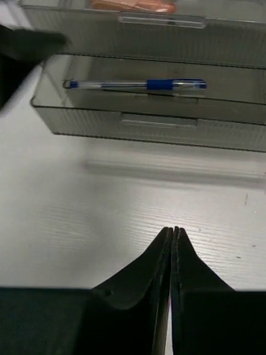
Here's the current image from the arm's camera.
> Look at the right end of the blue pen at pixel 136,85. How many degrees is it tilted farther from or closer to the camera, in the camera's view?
Closer to the camera by 11°
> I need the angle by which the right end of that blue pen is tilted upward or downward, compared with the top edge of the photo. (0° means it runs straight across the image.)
0°
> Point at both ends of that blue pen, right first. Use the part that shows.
206,84 and 63,85
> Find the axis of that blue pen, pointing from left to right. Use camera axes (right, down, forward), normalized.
(0.98, 0.00, -0.20)
